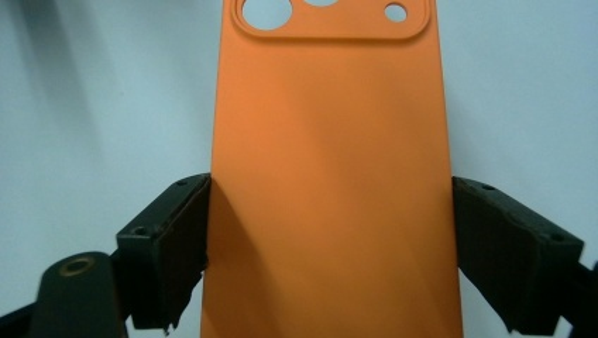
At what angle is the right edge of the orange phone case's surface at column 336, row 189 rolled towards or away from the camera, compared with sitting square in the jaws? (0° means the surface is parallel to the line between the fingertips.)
towards by 1 degree
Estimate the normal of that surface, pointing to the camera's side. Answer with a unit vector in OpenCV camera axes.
x=-0.01, y=-0.19, z=-0.98
